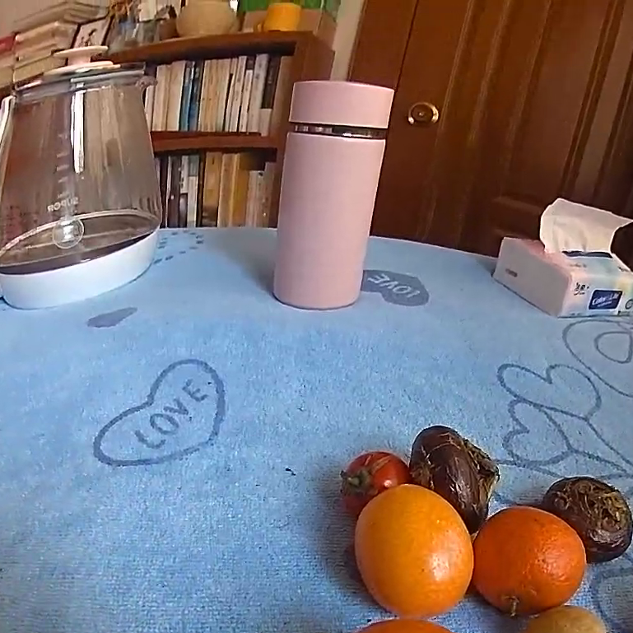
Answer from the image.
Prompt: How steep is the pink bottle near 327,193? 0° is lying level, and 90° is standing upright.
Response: 88 degrees.

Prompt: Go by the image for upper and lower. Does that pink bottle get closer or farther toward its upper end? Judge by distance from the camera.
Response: Closer.

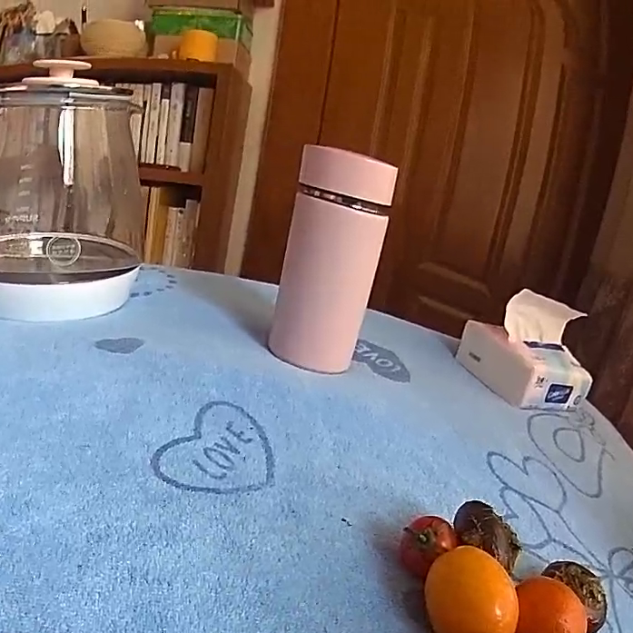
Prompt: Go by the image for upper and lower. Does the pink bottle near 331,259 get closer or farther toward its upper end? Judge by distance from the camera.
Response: Closer.

